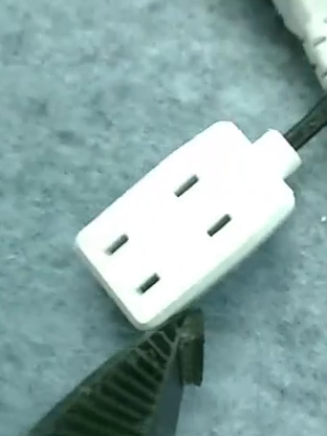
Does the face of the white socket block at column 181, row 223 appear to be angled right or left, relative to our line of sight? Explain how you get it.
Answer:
Normal (right, down, forward): [-0.23, -0.10, -0.97]
Result: left
